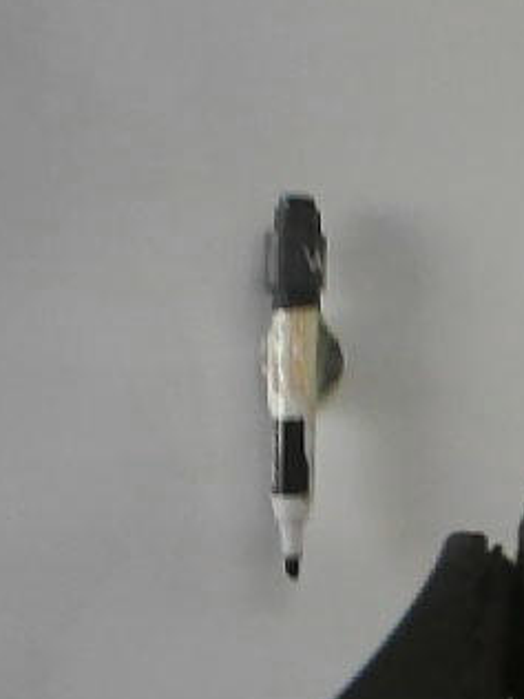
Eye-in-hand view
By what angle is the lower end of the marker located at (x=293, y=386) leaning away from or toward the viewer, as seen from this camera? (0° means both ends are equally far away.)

0 deg

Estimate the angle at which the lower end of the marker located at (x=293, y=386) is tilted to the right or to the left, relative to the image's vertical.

left by 1 deg

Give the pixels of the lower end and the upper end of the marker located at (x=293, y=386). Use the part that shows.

(x=290, y=578) and (x=295, y=195)

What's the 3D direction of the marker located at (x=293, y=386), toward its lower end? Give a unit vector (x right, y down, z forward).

[-0.02, 1.00, -0.02]

